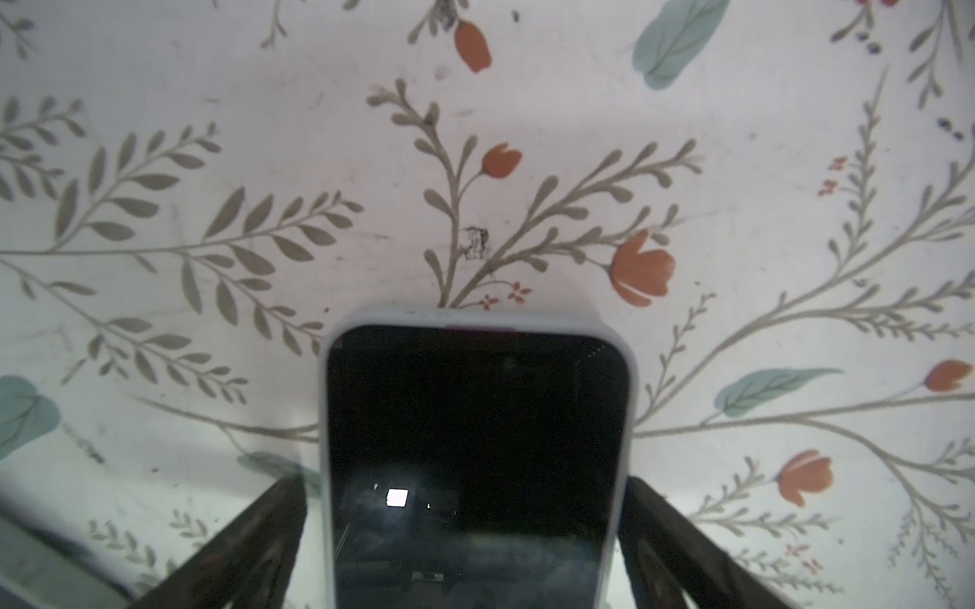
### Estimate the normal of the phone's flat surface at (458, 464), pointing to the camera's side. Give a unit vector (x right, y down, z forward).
[0.05, 0.21, -0.98]

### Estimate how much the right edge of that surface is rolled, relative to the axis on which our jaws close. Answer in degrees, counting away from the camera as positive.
-2

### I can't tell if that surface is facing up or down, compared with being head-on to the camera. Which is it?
Down

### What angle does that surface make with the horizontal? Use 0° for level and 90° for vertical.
1 deg

